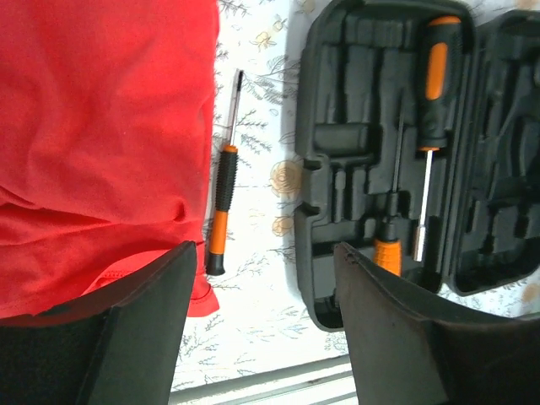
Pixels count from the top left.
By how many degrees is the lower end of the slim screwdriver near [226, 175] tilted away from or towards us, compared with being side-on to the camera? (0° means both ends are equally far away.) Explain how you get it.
Ends: lower [213, 275]; upper [240, 70]
Axis, upper to lower (right, down, forward): [-0.15, 0.99, 0.09]
Result: 2 degrees away from us
